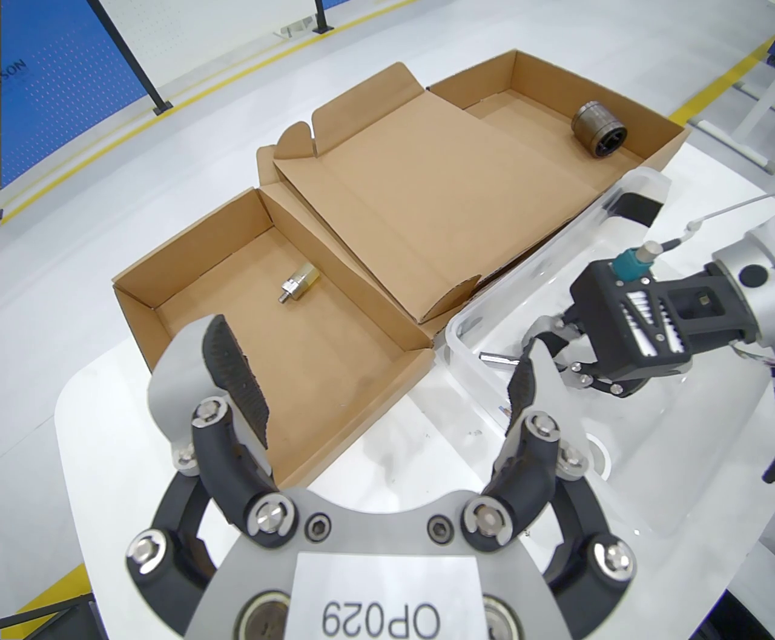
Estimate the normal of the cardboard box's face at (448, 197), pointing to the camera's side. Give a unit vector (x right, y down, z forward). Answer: x=-0.11, y=-0.40, z=-0.91
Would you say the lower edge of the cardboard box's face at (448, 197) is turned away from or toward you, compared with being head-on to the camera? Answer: toward
